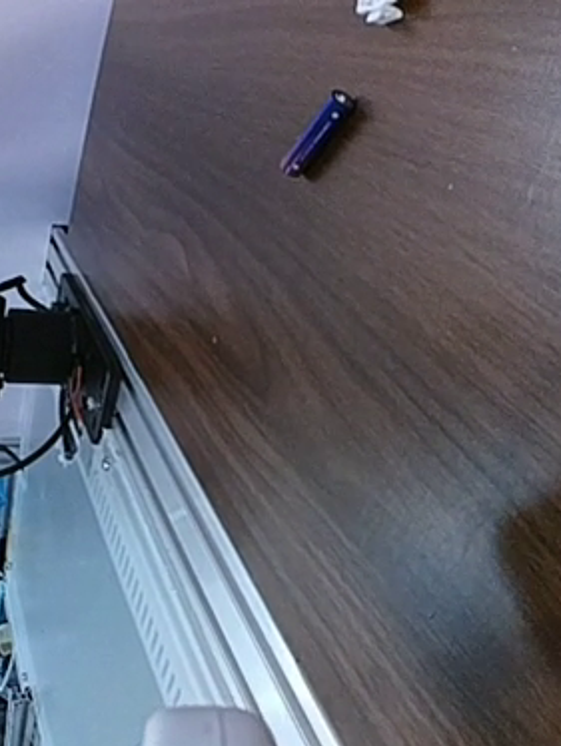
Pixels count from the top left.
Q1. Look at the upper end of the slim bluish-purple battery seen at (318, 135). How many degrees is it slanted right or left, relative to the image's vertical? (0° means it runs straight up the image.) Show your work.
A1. Ends: upper (349, 95); lower (286, 175)
Result: 38° right

